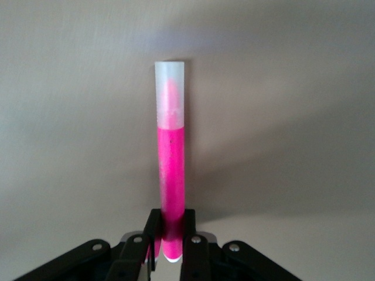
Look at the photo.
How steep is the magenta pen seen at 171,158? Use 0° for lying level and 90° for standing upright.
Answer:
8 degrees
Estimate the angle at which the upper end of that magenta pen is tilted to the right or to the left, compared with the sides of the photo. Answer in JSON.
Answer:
{"direction": "left", "degrees": 1}
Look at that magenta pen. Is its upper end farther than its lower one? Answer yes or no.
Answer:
no
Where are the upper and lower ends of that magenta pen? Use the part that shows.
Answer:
170,61 and 173,262
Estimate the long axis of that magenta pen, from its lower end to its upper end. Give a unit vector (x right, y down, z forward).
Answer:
(0.00, -0.96, -0.27)
